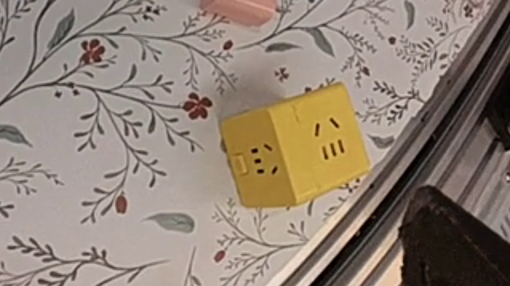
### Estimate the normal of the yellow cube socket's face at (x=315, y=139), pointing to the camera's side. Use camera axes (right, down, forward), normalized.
(0.51, -0.11, -0.85)

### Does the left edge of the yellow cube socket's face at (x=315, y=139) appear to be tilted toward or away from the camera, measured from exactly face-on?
Toward the camera.

